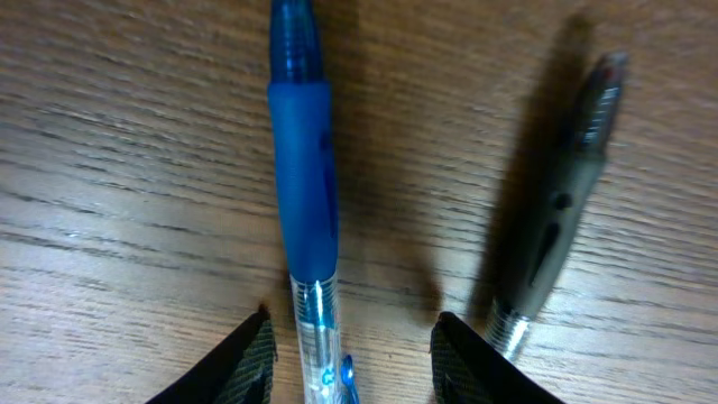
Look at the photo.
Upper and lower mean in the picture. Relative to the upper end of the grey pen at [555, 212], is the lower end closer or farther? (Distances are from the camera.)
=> Farther
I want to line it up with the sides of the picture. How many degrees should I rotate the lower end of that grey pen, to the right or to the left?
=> Turn it 21 deg to the right
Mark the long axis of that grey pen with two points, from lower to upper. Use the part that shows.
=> [498, 354] and [617, 52]
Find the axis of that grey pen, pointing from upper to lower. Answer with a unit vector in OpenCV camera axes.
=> x=-0.15, y=0.91, z=0.39
